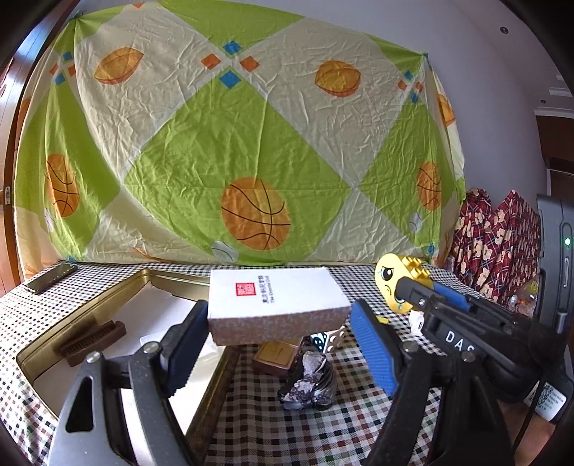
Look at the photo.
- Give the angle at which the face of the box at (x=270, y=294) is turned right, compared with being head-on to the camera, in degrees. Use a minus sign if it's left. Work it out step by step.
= Normal (right, down, forward): (0.11, -0.89, -0.43)
Result: 6
